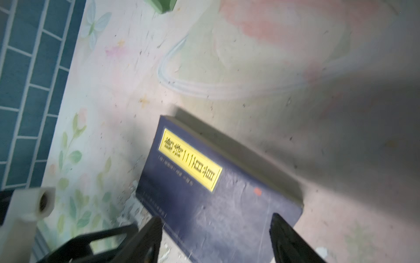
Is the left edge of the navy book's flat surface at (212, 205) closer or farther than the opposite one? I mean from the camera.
farther
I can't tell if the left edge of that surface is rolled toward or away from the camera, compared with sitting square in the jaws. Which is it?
away
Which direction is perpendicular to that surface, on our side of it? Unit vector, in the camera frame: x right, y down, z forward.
(-0.43, -0.04, -0.90)
